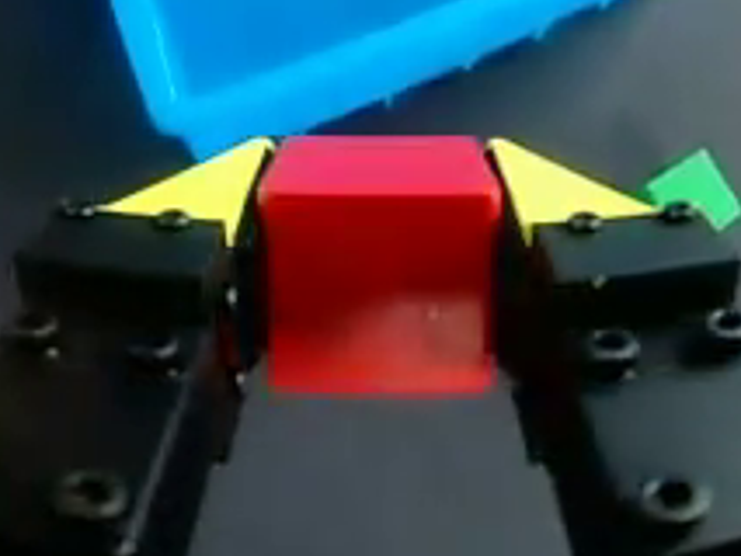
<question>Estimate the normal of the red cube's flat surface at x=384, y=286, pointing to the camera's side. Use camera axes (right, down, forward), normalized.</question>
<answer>x=0.00, y=0.41, z=-0.91</answer>
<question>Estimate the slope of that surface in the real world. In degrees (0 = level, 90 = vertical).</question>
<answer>30 degrees</answer>
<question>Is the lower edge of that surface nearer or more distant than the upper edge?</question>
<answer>more distant</answer>
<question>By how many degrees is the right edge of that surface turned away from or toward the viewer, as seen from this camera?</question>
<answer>away by 1 degree</answer>
